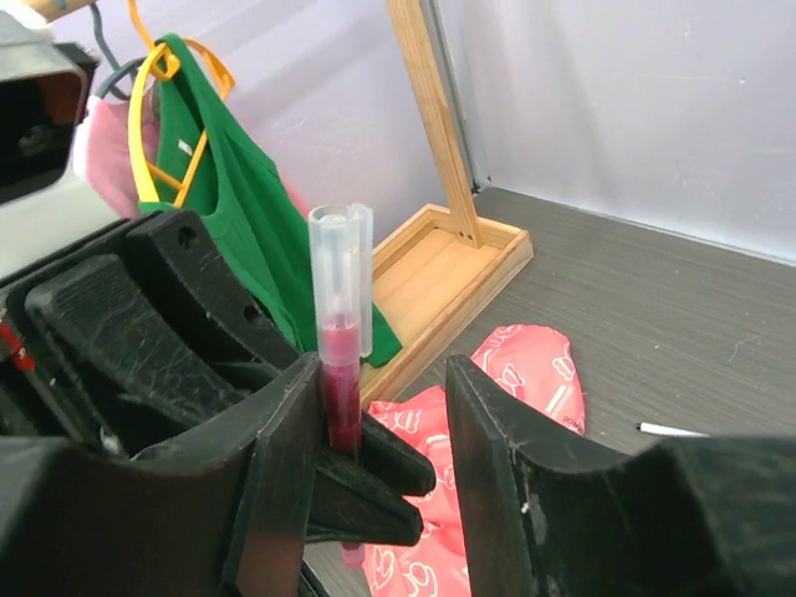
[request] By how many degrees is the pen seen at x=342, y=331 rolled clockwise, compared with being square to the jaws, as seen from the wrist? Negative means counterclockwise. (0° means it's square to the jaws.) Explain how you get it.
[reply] Ends: upper x=343, y=204; lower x=341, y=461
Axis, lower to upper (right, down, forward): (0.07, -0.84, -0.54)
Fingers: (-0.01, -0.76, 0.65)
Result: 4
